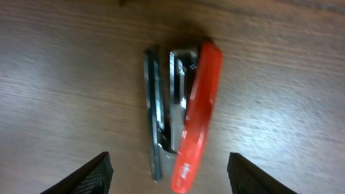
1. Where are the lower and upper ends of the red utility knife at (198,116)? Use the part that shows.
(181,193) and (213,43)
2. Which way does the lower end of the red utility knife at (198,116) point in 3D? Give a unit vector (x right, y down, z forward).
[-0.13, 0.92, 0.38]
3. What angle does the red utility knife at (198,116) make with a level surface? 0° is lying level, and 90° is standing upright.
3 deg
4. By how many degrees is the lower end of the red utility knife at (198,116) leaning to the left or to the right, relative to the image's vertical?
12 deg left
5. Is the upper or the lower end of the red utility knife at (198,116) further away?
Lower
